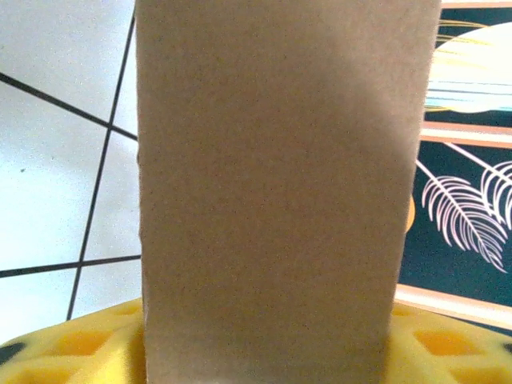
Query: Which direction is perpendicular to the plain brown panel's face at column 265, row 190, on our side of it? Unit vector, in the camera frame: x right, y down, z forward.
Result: [0.04, 0.20, -0.98]
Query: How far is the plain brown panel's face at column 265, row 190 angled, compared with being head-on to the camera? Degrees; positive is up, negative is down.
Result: -11
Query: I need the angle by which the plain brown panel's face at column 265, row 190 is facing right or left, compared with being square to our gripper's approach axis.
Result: 2 degrees right
